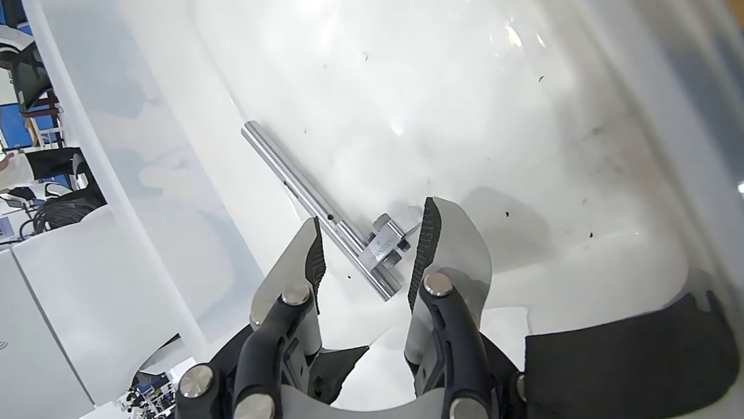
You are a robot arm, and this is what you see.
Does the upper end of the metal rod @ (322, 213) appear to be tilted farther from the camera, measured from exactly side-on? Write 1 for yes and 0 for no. 1
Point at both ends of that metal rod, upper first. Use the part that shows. (246, 122) and (392, 296)
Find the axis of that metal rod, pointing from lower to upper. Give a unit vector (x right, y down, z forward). [-0.65, -0.72, 0.25]
